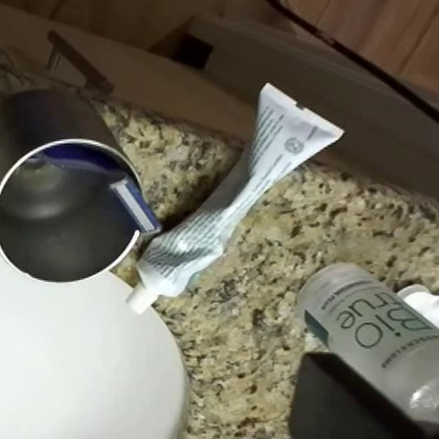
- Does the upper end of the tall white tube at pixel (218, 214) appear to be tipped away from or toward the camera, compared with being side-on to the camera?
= toward the camera
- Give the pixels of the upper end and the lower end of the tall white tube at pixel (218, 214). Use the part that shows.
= (313, 109) and (133, 309)
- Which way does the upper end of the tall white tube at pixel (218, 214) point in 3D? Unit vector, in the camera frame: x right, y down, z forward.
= [0.63, -0.74, -0.24]
